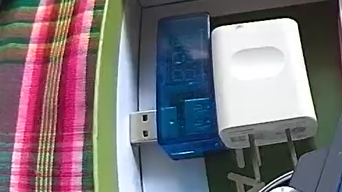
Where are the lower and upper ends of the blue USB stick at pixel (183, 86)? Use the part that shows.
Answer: (193, 158) and (178, 13)
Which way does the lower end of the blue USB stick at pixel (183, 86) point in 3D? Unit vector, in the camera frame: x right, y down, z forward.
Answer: (0.07, 0.89, -0.46)
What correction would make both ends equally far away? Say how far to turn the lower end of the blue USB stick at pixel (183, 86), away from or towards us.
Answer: Turn it away from us by 29 degrees.
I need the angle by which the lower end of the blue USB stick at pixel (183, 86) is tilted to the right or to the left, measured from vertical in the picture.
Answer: To the right by 6 degrees.
